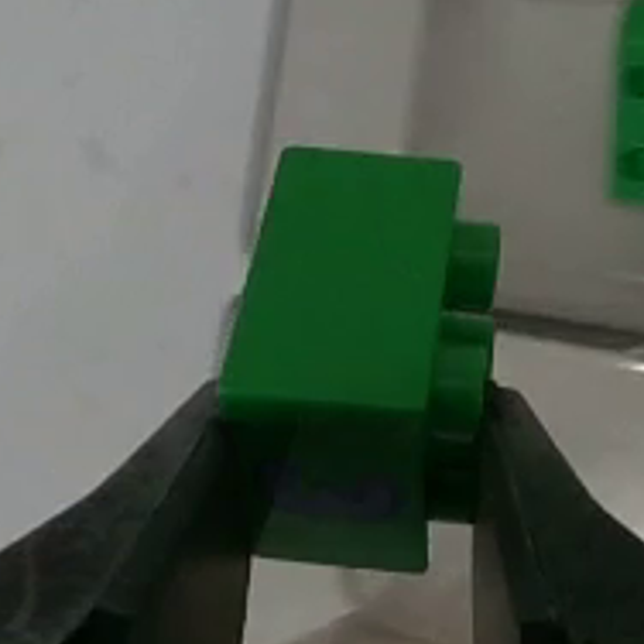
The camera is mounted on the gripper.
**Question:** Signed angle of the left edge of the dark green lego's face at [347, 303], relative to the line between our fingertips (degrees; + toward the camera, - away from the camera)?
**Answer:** 1

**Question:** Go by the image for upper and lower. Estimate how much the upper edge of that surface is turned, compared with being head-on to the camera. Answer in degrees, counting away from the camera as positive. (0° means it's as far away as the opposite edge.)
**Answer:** 39

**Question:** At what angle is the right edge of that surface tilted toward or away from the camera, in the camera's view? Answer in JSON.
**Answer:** {"direction": "toward", "degrees": 1}

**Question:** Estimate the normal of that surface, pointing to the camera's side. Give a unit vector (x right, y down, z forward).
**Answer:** x=-0.03, y=-0.62, z=-0.78

